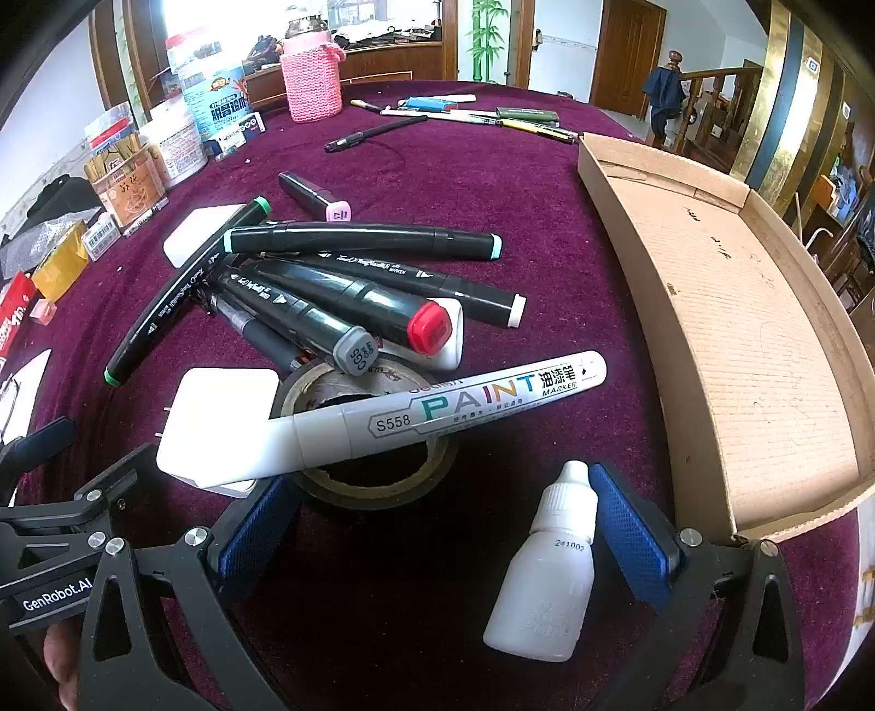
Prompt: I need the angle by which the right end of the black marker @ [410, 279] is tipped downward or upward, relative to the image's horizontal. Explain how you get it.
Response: Ends: right [522, 312]; left [296, 253]
Result: Down by 15 deg

